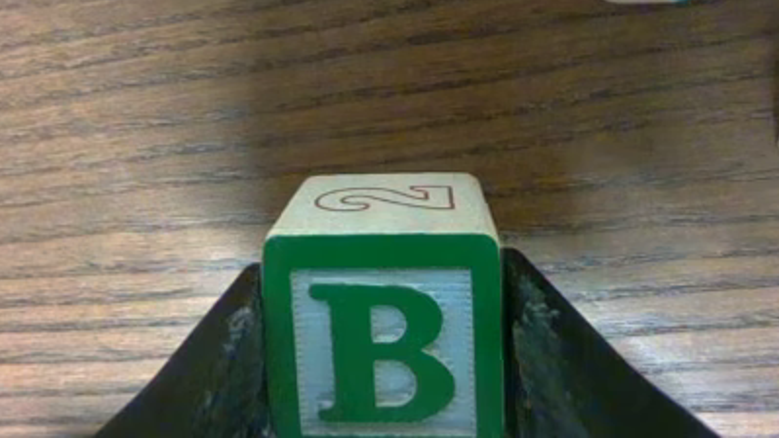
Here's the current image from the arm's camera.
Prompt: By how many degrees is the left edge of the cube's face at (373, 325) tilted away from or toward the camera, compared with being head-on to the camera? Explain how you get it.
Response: Normal (right, down, forward): [-0.03, 0.24, -0.97]
Result: 3 degrees away

